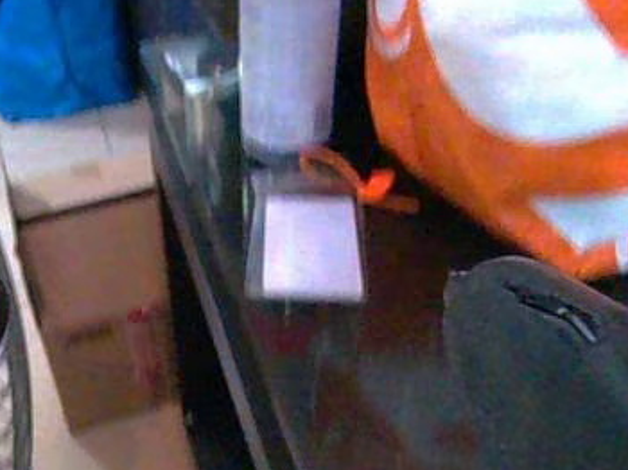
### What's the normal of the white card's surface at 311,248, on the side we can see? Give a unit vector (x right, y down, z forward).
x=0.06, y=-0.74, z=-0.67

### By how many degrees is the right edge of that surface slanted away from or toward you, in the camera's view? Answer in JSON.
{"direction": "away", "degrees": 5}

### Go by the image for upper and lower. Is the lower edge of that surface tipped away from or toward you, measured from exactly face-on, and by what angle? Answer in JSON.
{"direction": "toward", "degrees": 46}

